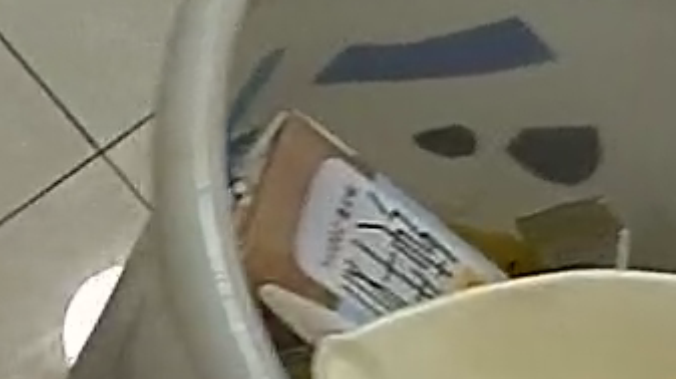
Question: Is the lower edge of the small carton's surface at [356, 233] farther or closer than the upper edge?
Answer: closer

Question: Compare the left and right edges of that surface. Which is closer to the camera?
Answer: left

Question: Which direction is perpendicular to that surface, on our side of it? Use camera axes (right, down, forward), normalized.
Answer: x=0.62, y=-0.34, z=-0.71

